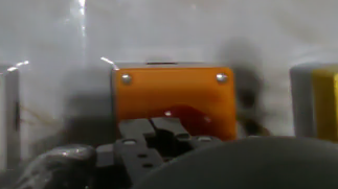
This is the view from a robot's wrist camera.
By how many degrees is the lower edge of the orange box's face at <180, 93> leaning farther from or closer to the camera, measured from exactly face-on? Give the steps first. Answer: Normal (right, down, forward): x=0.17, y=0.05, z=-0.98
Result: 3 degrees farther
